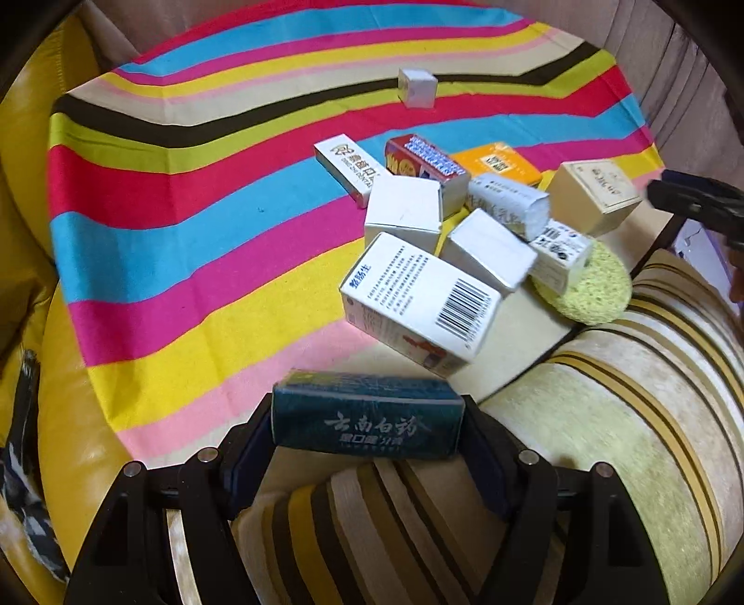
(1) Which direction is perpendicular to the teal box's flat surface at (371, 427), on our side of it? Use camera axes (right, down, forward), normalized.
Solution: x=-0.01, y=0.01, z=-1.00
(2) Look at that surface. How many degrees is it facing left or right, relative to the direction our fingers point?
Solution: Left by 2 degrees.
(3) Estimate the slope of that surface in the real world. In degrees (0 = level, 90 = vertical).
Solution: 26 degrees.
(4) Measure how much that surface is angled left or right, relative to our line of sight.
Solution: Left by 1 degree.
